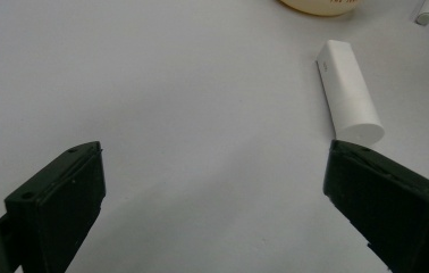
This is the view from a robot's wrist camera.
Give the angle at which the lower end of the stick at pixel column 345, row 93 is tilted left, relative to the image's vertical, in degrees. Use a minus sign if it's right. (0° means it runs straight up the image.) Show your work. Ends: lower column 361, row 148; upper column 329, row 39
Result: -17
